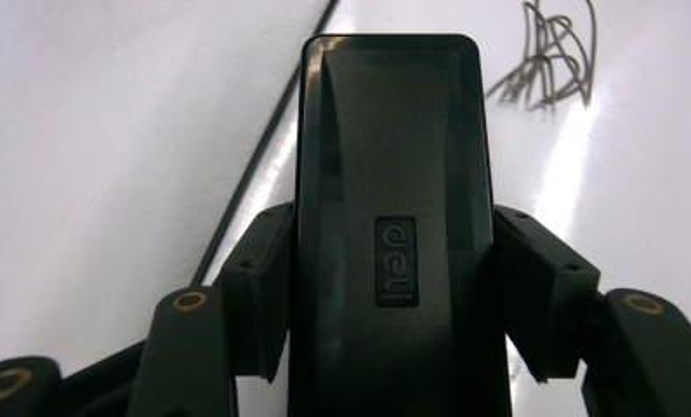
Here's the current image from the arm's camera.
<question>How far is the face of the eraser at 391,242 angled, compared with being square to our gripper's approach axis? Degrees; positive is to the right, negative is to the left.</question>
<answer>0</answer>
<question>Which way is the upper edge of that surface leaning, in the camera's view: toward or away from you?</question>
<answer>away</answer>
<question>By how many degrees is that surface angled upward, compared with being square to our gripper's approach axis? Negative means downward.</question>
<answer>32</answer>
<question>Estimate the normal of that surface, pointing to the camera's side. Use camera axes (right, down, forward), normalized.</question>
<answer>[-0.03, -0.26, -0.97]</answer>
